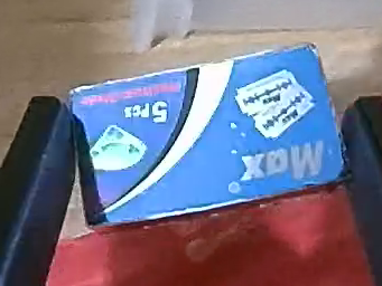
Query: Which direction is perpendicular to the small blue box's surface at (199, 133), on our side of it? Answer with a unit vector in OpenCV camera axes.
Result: [-0.04, -0.19, -0.98]
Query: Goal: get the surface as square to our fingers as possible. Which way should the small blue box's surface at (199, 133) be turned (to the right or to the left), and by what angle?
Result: turn it right by 3 deg
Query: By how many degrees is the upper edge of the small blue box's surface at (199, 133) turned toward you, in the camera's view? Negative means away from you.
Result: -12
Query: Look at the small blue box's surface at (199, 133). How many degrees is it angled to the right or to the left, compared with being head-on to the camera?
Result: left by 2 deg
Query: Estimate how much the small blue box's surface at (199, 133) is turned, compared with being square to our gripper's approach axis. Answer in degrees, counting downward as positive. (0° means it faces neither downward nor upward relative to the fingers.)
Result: -43
